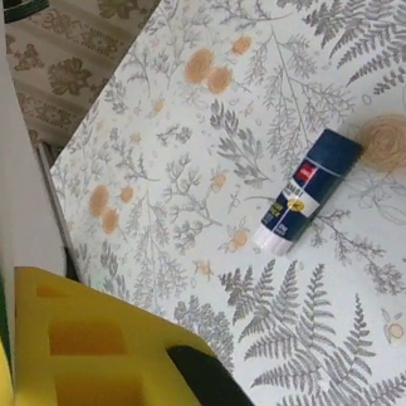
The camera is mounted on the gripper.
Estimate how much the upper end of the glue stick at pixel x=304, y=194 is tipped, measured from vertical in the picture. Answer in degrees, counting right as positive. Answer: 35
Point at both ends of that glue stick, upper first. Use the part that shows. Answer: x=344, y=136 and x=264, y=249
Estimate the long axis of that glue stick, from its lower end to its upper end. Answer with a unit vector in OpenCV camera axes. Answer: x=0.52, y=-0.82, z=-0.24
